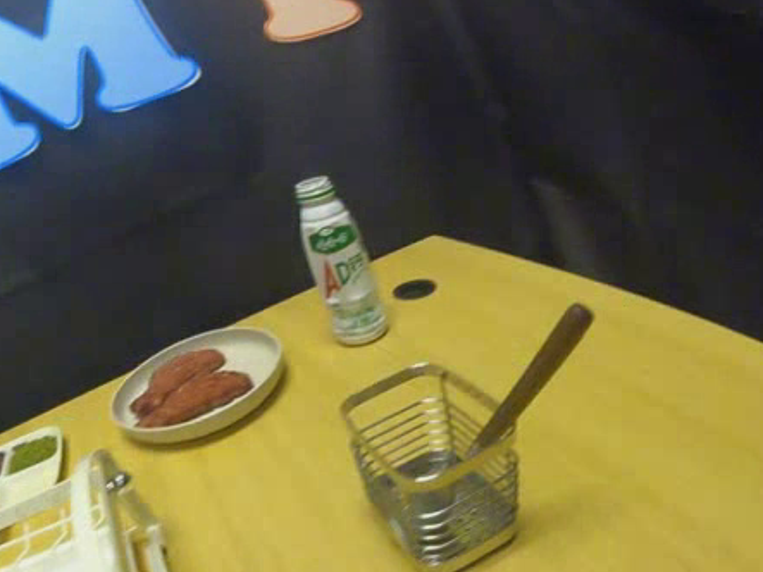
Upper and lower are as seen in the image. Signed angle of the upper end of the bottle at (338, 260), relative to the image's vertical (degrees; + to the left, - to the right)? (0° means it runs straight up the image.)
18
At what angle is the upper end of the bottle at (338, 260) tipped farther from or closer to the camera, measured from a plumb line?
4 deg farther
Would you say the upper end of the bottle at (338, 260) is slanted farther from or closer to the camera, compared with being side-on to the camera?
closer
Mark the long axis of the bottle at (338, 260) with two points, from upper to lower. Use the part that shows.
(309, 177) and (363, 343)
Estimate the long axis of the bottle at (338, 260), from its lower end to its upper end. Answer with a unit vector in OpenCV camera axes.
(-0.22, -0.93, -0.28)
